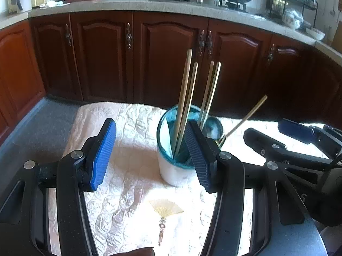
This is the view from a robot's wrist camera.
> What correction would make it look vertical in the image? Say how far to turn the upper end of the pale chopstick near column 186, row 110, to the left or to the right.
turn it left by 13°
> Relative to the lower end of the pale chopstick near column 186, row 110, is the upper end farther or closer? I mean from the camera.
closer
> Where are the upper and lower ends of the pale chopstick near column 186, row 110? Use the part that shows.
column 196, row 62 and column 174, row 158
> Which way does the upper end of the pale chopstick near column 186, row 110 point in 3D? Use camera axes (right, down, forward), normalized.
x=0.20, y=-0.91, z=-0.36
